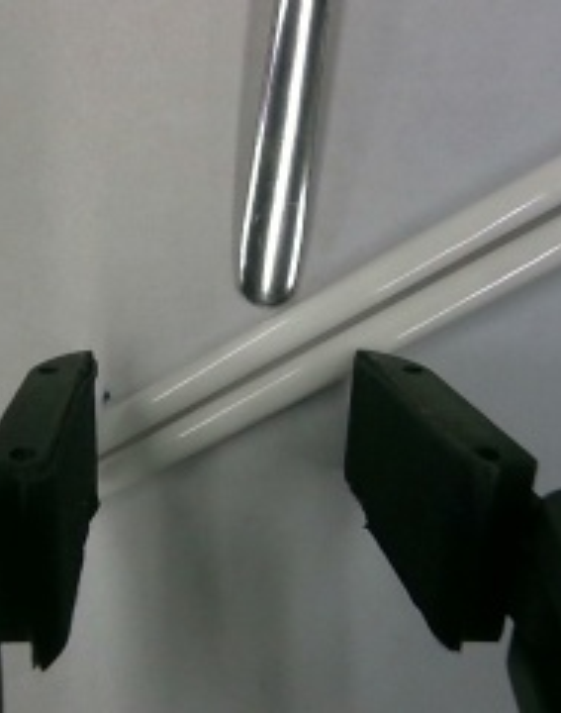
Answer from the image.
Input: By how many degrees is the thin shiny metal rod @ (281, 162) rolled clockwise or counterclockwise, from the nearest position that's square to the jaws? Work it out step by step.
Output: Ends: upper (301, 0); lower (264, 304)
Axis, lower to upper (right, down, forward): [0.12, -0.99, -0.05]
Fingers: [-0.16, -0.30, 0.94]
Result: 7° clockwise.
